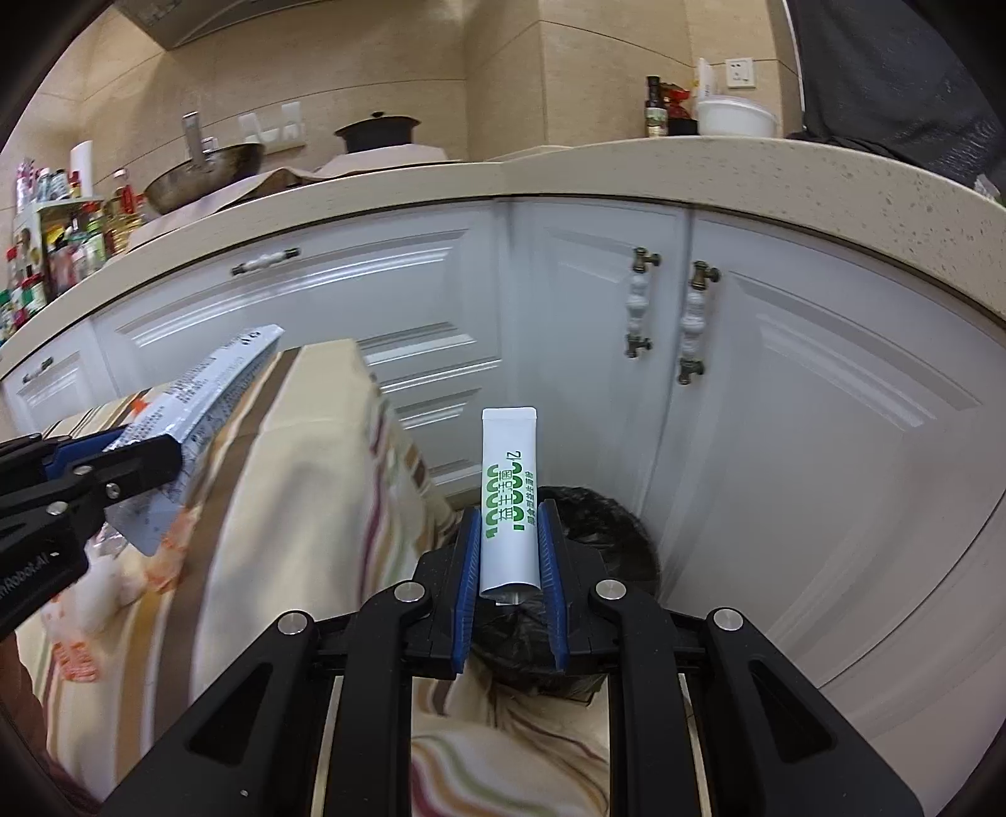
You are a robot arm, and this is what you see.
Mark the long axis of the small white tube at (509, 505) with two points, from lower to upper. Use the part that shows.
(507, 603) and (511, 407)

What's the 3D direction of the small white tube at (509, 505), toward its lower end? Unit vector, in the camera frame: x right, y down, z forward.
[-0.03, 0.63, -0.78]

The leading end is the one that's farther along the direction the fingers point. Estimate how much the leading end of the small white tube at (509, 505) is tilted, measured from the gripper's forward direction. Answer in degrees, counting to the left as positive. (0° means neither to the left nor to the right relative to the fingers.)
-1

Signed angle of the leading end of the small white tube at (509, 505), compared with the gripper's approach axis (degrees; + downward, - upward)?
-26

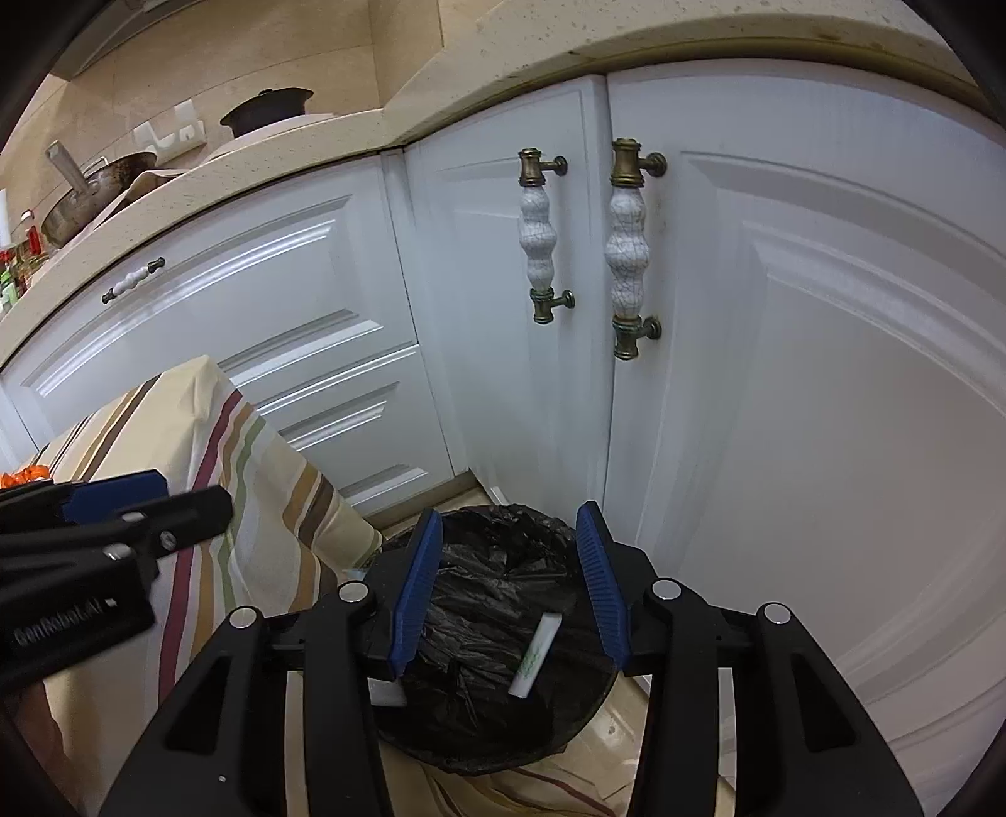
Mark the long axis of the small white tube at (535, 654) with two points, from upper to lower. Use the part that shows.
(554, 611) and (515, 697)

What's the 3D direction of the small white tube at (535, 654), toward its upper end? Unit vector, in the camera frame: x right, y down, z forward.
[0.41, -0.78, 0.48]

